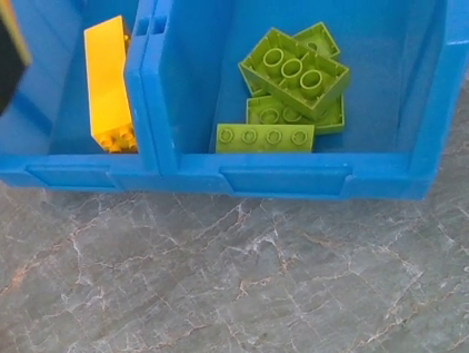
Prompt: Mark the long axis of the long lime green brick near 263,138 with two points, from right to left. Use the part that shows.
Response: 313,141 and 216,136

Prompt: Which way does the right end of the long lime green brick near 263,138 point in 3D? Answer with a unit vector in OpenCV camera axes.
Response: x=0.97, y=0.11, z=-0.23

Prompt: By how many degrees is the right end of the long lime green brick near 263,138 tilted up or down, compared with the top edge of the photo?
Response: Down by 3 degrees.

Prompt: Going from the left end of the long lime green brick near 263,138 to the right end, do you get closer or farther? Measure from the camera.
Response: Closer.

